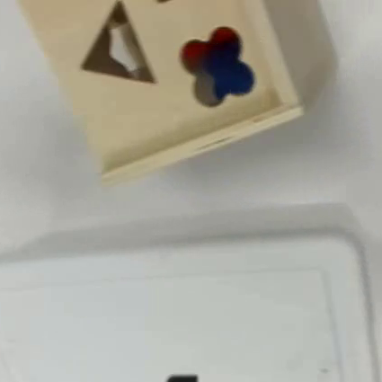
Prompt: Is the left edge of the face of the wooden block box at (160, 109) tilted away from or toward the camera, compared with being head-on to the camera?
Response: Away

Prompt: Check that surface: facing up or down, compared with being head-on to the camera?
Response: Down

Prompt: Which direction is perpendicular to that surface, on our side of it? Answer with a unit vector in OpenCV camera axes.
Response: x=-0.33, y=0.30, z=-0.89

